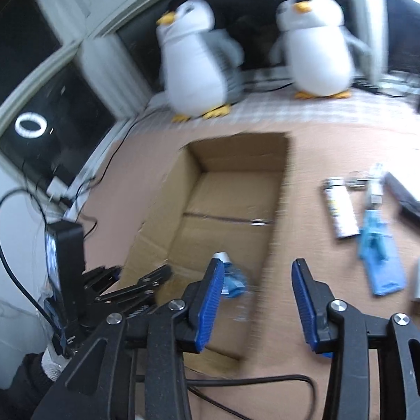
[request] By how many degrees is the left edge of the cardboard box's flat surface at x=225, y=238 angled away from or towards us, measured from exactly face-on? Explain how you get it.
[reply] Normal (right, down, forward): (-0.47, -0.49, -0.74)
Result: away from us by 27°
